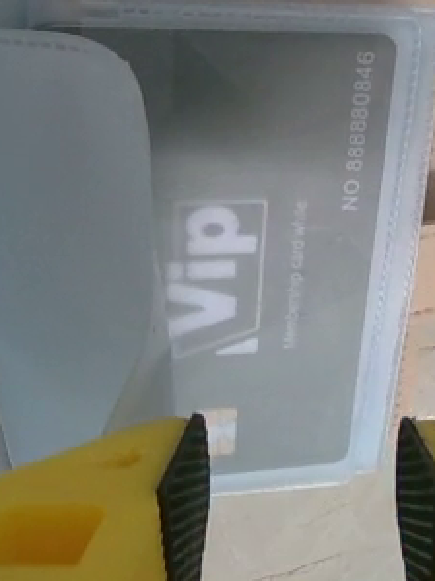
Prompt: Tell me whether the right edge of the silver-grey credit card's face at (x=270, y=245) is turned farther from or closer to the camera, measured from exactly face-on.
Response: Farther from the camera

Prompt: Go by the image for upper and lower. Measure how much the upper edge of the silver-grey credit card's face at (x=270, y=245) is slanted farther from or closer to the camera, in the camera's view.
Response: Closer to the camera by 27°

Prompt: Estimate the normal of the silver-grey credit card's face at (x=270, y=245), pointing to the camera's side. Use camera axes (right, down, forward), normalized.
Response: x=0.14, y=0.50, z=-0.86

